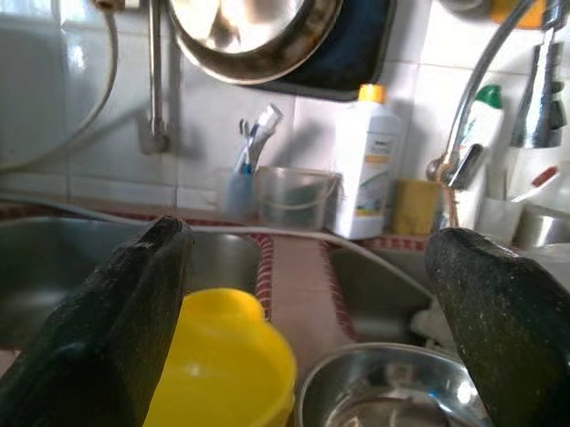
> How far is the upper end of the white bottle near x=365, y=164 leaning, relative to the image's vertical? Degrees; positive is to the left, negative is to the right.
-6
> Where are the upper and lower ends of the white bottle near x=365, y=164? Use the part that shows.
x=373, y=84 and x=356, y=240
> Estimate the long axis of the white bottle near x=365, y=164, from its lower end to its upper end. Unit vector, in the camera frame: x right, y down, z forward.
[0.06, -0.97, -0.22]
